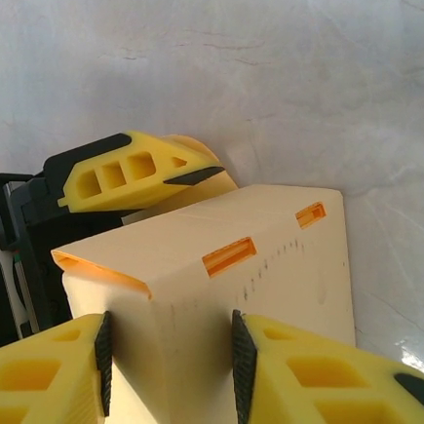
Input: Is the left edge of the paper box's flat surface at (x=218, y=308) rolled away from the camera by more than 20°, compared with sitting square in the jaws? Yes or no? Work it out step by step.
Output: Normal (right, down, forward): [0.76, -0.02, -0.65]
Line between the fingertips: [0.99, -0.02, 0.10]
Result: No
